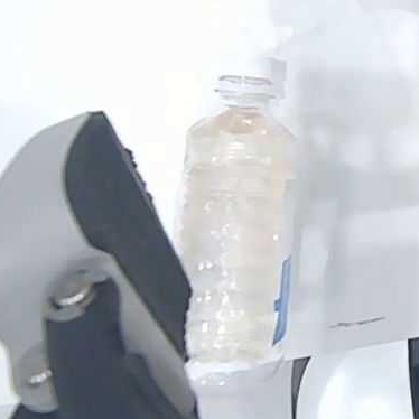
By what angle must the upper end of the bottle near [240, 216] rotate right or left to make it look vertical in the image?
Turn it left by 1 degree.
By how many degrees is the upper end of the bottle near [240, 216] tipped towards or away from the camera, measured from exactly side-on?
Towards by 5 degrees.
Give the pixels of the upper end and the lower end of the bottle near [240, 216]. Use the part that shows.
[245, 56] and [237, 389]
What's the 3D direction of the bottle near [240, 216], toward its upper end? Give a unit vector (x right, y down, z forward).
(0.01, -1.00, -0.07)
